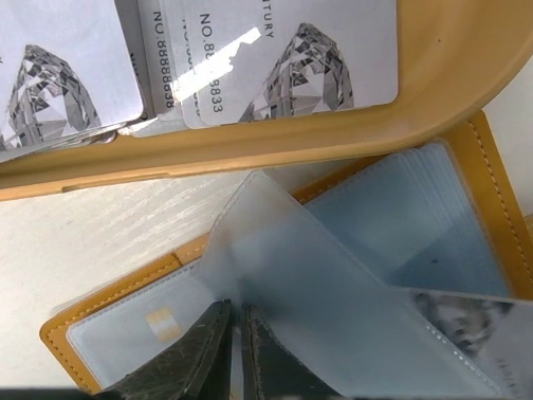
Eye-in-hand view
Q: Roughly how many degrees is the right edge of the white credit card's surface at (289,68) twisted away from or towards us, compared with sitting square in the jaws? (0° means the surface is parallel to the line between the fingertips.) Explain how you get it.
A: Normal (right, down, forward): [-0.04, 0.24, -0.97]
Line between the fingertips: [1.00, 0.00, 0.01]
Result: 3° towards
